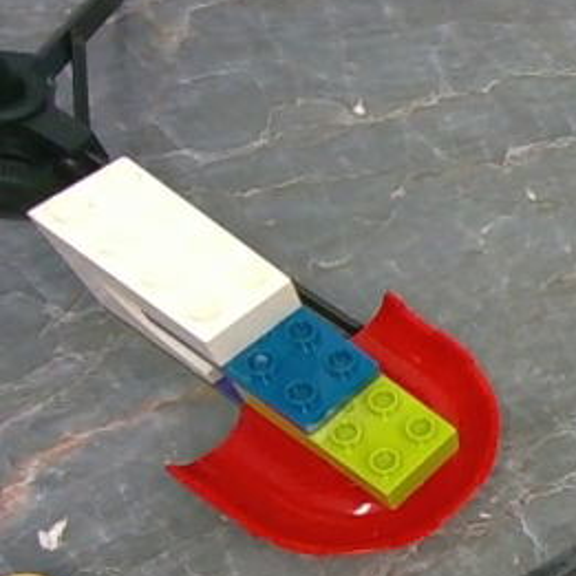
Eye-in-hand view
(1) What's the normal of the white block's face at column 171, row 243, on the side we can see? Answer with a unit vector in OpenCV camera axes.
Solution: (-0.21, -0.42, -0.89)
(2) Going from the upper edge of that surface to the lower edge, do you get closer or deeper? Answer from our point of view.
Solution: closer
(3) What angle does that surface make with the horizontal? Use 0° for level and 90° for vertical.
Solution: 4 degrees
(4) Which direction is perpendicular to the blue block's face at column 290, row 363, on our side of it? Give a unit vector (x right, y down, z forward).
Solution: (-0.14, -0.37, -0.92)
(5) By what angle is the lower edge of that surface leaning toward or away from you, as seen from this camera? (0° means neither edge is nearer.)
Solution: 18 degrees toward
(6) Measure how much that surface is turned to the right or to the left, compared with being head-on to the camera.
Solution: 9 degrees left
